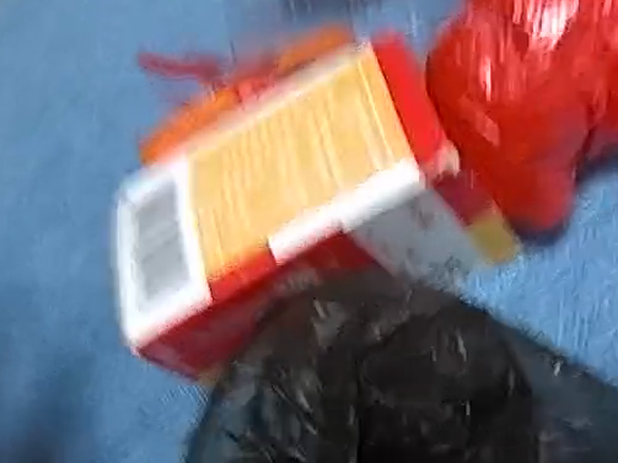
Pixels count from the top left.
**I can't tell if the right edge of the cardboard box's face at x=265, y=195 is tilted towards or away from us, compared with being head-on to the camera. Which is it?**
Towards

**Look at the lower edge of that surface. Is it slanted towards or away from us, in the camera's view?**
Towards

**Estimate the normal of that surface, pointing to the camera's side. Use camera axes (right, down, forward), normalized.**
x=-0.49, y=-0.48, z=-0.73

